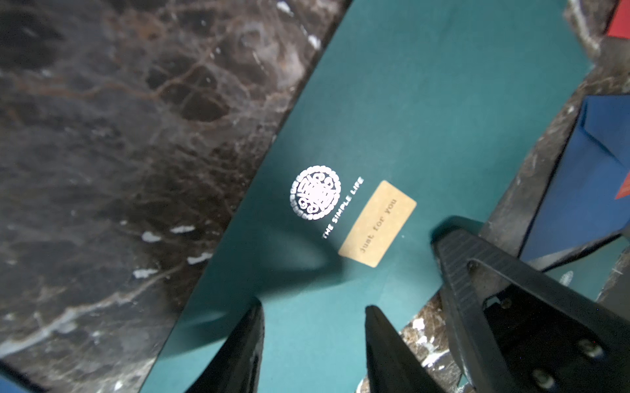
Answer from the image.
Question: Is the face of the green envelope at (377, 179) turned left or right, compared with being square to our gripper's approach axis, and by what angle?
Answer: Right by 18 degrees

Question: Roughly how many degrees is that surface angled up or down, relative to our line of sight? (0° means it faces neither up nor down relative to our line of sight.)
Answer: Down by 22 degrees

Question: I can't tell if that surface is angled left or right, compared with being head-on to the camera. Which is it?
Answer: Right

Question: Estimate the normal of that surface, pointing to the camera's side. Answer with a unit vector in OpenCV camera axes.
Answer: (0.32, 0.38, -0.87)

